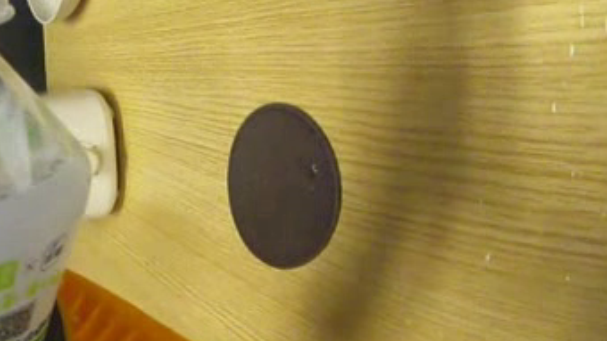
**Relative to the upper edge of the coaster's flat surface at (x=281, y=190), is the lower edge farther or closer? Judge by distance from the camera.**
Farther

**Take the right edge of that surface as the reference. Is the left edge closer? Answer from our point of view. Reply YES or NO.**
NO

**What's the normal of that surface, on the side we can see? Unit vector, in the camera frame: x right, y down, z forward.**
[-0.74, 0.16, -0.66]

